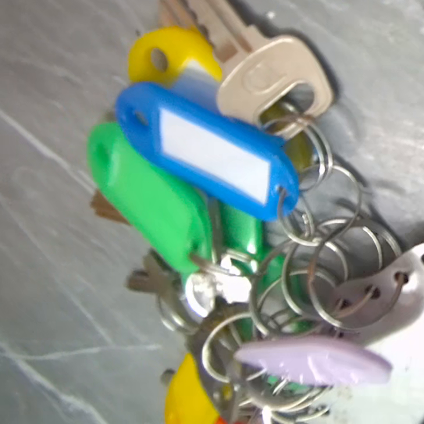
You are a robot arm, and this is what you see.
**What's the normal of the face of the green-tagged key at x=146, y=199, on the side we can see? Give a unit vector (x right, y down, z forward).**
[-0.81, 0.34, -0.48]

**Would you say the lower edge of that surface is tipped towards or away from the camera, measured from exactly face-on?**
away

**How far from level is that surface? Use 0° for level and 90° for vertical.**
12 deg

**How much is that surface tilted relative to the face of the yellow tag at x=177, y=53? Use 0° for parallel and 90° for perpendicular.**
7 deg

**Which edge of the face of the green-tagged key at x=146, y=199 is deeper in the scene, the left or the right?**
left

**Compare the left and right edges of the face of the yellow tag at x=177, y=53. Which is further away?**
left

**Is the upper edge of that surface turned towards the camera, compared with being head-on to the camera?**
yes

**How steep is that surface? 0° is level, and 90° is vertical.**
9 deg

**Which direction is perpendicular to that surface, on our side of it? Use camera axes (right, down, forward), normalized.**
[-0.73, 0.36, -0.58]

